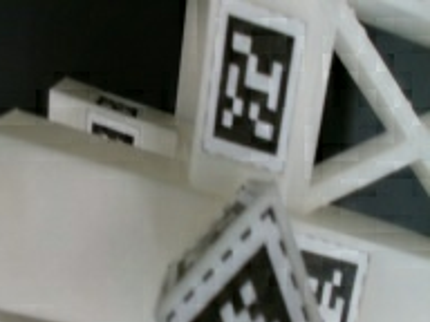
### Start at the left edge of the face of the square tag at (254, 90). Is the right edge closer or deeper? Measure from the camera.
deeper

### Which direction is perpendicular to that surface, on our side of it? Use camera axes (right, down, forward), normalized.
[0.16, 0.17, -0.97]

